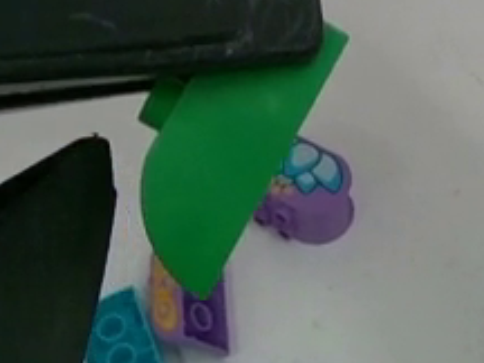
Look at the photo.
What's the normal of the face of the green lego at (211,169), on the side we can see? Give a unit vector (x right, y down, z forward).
[0.08, 0.21, -0.97]
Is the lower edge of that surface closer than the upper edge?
no
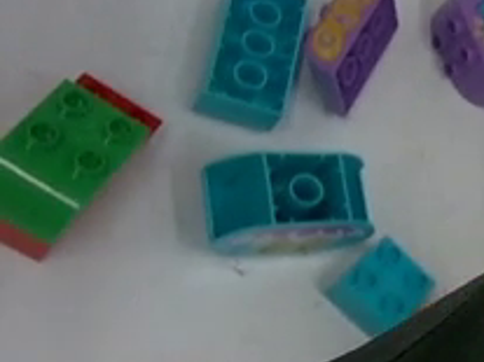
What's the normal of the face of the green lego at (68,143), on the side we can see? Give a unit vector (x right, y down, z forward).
[0.33, -0.35, -0.88]
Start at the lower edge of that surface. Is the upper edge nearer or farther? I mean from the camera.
farther
